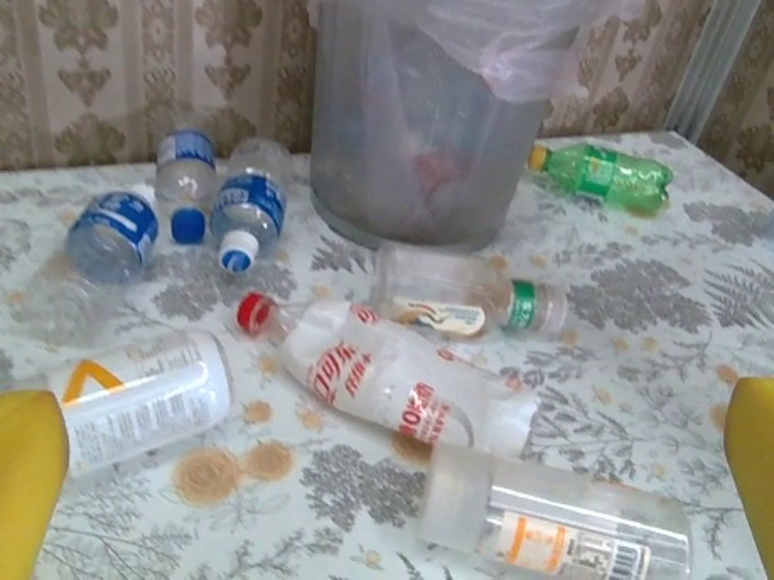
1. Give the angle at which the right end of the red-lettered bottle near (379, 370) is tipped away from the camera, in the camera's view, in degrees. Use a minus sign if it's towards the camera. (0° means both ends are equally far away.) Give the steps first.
Ends: right (527, 436); left (239, 306)
Axis, left to right (right, down, forward): [0.88, 0.34, -0.33]
Result: -18
